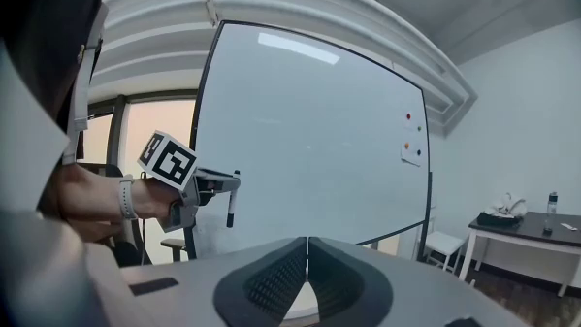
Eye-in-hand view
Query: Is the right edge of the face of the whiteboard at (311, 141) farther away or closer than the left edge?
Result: farther away
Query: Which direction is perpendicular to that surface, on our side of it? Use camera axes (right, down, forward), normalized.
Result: [0.23, -0.04, -0.97]
